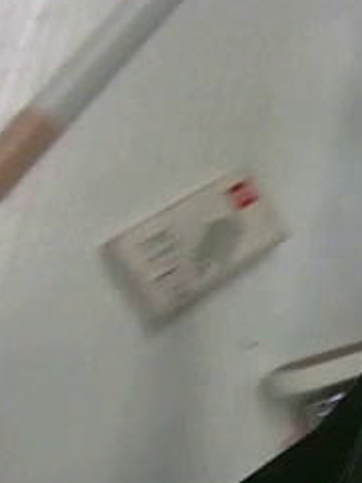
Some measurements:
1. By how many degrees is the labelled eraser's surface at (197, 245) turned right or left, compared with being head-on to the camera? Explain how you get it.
Normal (right, down, forward): [0.28, -0.13, -0.95]
Result: 17° right
